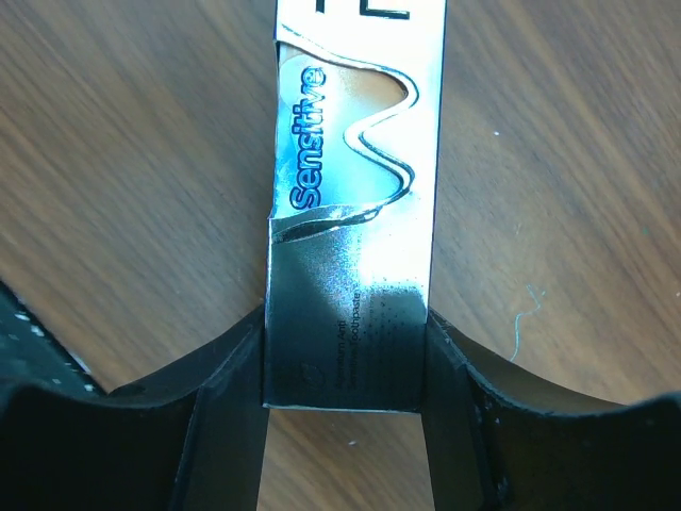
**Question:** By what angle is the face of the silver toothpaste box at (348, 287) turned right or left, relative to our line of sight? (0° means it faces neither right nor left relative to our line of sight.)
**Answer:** right by 1 degree

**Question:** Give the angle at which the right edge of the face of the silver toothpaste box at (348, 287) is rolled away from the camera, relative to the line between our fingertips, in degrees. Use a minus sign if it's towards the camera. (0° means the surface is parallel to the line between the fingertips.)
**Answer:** 1

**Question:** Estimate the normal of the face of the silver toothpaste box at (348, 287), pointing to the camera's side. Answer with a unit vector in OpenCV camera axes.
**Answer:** (0.00, 0.00, -1.00)

